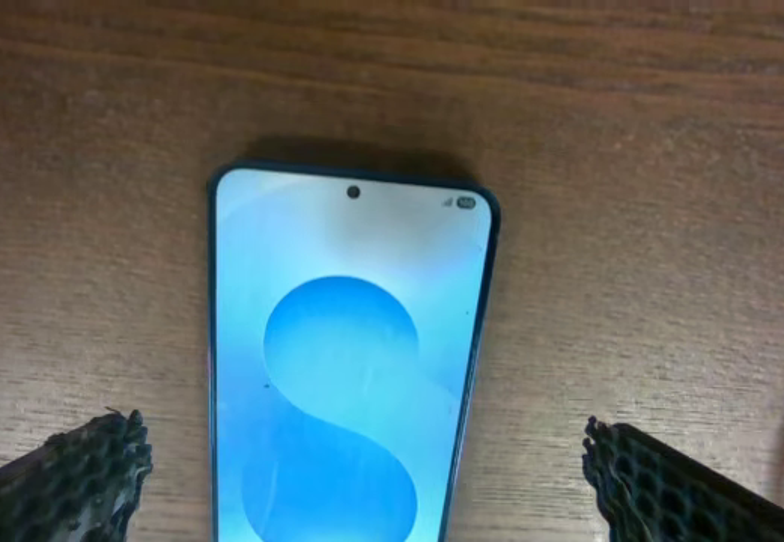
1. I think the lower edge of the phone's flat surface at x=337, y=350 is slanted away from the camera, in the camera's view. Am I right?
yes
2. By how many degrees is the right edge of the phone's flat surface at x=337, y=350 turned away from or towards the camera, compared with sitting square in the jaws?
towards by 3 deg
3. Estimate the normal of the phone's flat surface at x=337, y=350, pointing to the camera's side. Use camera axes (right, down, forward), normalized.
[-0.02, 0.29, -0.96]
